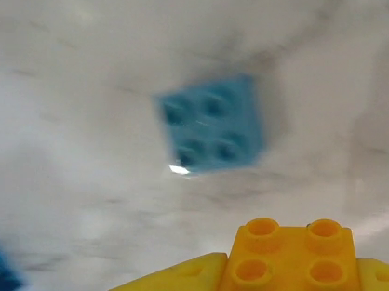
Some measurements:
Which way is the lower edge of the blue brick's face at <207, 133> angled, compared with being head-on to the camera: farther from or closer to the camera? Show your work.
Normal (right, down, forward): (-0.39, 0.26, -0.88)
Result: Farther

